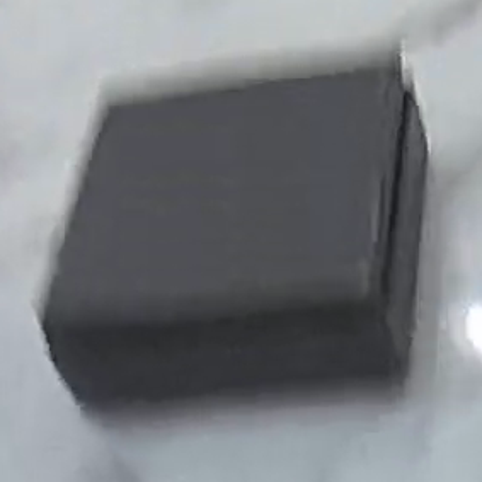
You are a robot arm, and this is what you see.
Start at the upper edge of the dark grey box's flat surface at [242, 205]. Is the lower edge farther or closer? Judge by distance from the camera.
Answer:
Closer.
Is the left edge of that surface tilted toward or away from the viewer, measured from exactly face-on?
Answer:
Away.
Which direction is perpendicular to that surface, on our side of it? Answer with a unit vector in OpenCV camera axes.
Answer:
x=-0.30, y=-0.66, z=-0.69
